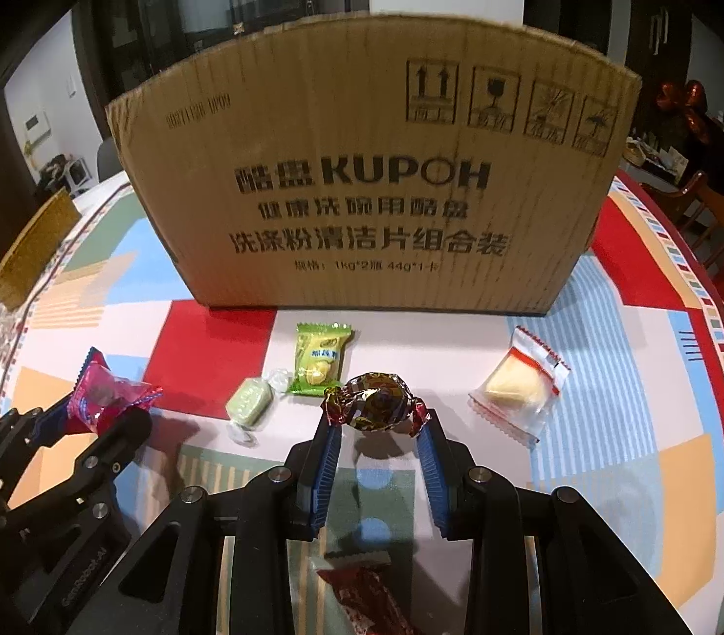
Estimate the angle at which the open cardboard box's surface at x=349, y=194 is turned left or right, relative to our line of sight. left by 9°
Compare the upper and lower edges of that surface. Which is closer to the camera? upper
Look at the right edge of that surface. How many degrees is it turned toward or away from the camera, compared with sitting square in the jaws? toward by 4°
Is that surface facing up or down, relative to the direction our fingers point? down
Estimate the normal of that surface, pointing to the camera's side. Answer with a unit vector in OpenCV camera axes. [-0.10, 0.80, -0.59]
